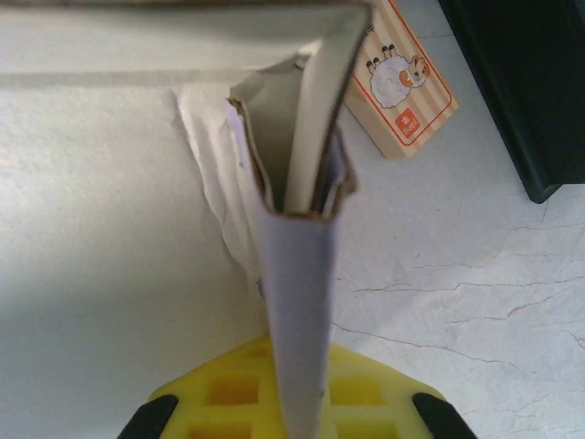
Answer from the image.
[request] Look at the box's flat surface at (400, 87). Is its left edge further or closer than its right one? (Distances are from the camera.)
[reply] closer
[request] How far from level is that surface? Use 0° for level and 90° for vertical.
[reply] 1°
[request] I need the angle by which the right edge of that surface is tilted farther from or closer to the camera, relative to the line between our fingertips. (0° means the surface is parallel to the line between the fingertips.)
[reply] farther from the camera by 17°
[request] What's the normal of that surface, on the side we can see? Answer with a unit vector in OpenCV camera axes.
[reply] (0.29, 0.11, -0.95)
